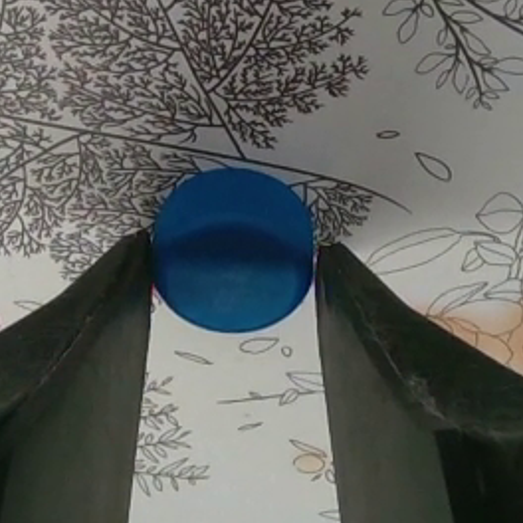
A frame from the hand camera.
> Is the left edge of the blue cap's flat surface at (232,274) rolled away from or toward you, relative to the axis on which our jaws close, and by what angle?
0°
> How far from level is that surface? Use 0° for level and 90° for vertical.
9°
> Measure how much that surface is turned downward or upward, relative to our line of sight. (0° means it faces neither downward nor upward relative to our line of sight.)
33° down
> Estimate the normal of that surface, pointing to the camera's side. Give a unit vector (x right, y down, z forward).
(0.01, 0.53, -0.85)
